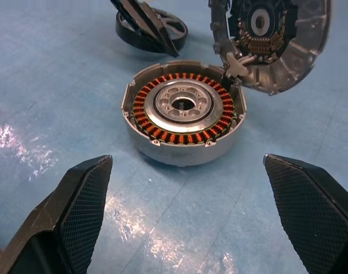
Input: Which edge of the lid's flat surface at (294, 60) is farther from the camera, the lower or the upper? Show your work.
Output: Normal (right, down, forward): [-0.92, 0.27, -0.28]
Result: the lower edge
